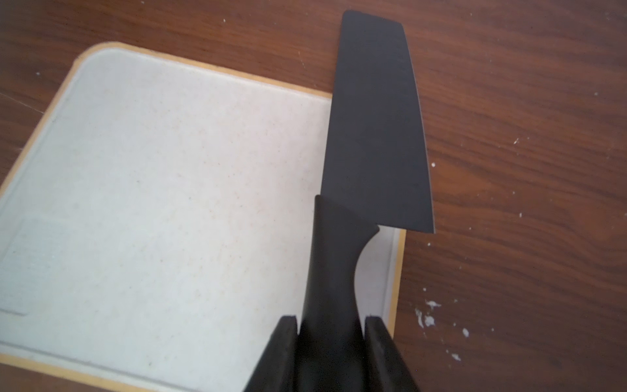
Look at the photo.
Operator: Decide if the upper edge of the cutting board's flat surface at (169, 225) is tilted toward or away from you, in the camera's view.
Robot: Away from me.
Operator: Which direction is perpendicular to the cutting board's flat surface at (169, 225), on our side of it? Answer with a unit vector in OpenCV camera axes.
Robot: [0.02, -0.27, -0.96]
